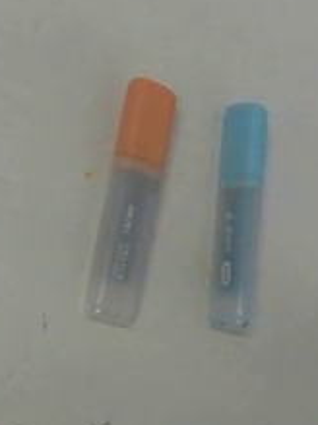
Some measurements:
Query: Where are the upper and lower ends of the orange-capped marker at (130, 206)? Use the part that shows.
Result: (154, 81) and (108, 325)
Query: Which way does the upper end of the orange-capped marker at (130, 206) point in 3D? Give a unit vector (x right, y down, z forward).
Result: x=0.21, y=-0.96, z=0.21
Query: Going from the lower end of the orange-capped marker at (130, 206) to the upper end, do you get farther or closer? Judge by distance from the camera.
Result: Farther
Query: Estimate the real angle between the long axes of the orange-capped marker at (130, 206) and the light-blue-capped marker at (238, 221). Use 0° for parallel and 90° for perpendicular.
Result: 6 degrees
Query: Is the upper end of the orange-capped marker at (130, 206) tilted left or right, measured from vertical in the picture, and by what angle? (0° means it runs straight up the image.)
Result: Right by 11 degrees
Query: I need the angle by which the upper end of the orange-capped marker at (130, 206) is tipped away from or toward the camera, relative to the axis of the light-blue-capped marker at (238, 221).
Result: Toward the camera by 2 degrees
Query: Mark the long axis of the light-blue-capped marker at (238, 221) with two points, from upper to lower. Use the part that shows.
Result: (246, 102) and (230, 332)
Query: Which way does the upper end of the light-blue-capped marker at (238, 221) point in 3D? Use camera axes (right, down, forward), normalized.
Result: x=0.10, y=-0.97, z=0.24
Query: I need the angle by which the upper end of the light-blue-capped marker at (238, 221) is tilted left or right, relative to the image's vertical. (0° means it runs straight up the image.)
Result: Right by 4 degrees
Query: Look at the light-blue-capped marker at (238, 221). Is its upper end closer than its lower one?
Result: No
